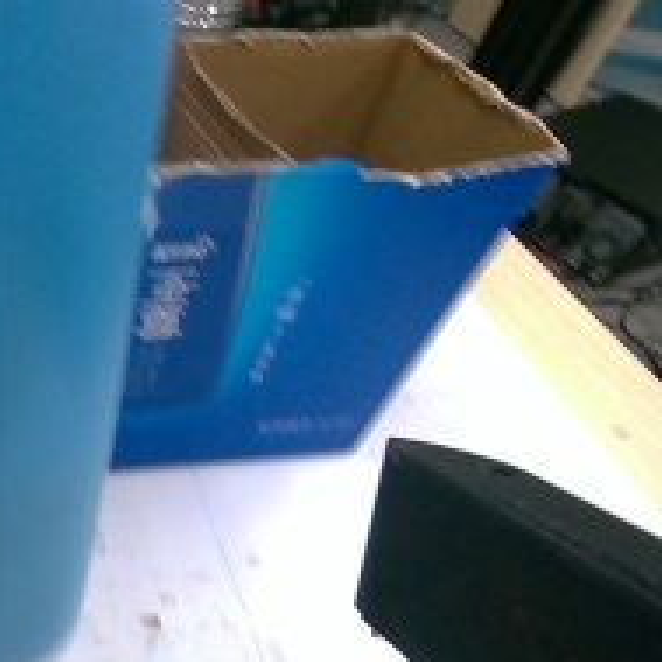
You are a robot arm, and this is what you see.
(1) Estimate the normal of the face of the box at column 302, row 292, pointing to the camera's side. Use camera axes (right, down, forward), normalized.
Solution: (0.40, 0.69, -0.61)
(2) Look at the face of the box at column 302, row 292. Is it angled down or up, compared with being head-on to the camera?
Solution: down
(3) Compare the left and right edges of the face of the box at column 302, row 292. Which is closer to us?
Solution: the left edge
